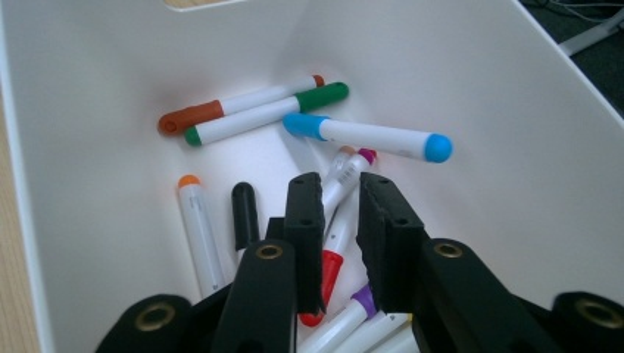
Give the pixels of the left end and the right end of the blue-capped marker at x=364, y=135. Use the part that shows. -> x=283, y=120 and x=451, y=152
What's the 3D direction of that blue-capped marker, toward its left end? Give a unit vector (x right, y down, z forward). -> [-0.65, -0.24, 0.72]
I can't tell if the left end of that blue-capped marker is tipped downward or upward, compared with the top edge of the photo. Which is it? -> up
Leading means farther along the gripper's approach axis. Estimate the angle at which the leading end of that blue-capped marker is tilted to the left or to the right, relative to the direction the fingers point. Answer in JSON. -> {"direction": "left", "degrees": 40}
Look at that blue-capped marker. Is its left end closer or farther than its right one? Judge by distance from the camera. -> farther
